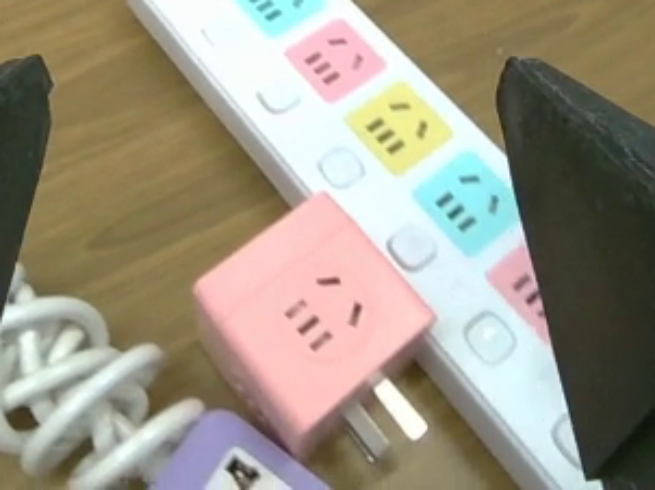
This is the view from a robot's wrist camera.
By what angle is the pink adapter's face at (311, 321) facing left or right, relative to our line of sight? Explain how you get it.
Normal (right, down, forward): [0.09, -0.38, -0.92]
Result: right by 4 deg
